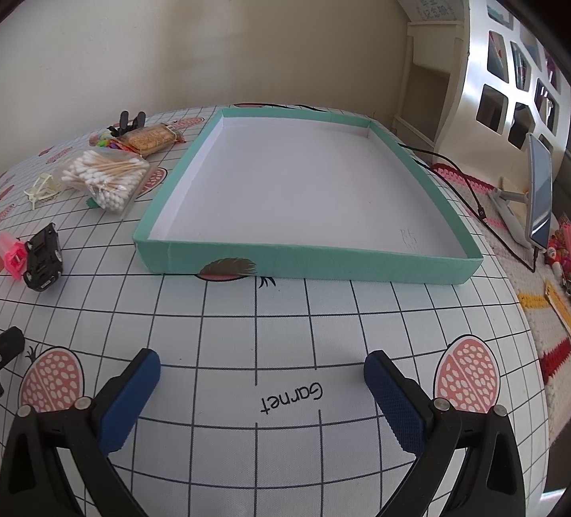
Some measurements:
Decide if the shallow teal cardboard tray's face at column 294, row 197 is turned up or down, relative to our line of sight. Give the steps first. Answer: Normal (right, down, forward): x=0.09, y=-0.65, z=-0.76
Result: up
